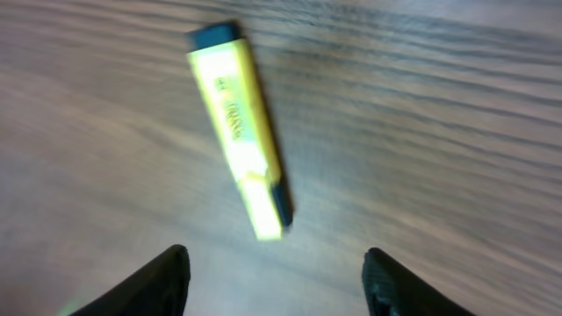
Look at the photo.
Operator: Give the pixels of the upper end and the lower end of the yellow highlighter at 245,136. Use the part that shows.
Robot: 212,25 and 277,239
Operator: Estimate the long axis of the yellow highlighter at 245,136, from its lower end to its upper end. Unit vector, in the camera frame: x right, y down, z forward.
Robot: (-0.23, -0.88, -0.42)
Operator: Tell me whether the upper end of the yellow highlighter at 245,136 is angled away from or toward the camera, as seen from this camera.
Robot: Toward.
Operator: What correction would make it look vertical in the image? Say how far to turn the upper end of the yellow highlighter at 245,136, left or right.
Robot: Turn it 17° right.
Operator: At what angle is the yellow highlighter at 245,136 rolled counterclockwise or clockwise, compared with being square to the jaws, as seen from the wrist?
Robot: 13° counterclockwise.
